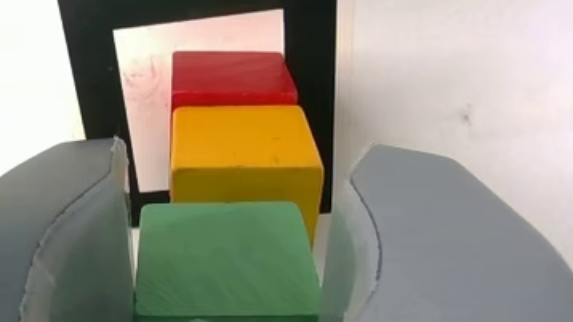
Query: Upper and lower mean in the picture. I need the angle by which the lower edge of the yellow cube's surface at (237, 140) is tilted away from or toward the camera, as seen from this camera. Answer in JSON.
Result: {"direction": "toward", "degrees": 58}
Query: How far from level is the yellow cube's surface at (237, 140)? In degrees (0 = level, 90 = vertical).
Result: 85 degrees
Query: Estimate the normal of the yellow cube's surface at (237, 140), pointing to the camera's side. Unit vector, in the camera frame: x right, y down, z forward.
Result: x=0.04, y=-0.83, z=-0.56
